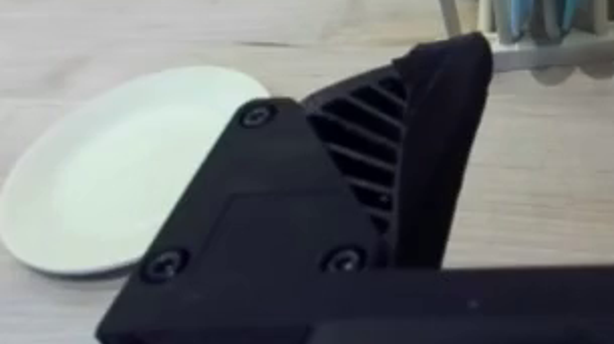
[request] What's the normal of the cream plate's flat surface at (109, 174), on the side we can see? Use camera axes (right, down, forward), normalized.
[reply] x=-0.30, y=-0.61, z=-0.74
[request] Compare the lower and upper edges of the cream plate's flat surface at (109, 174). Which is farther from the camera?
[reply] the upper edge
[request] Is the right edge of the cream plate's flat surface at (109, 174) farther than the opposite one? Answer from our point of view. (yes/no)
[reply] no
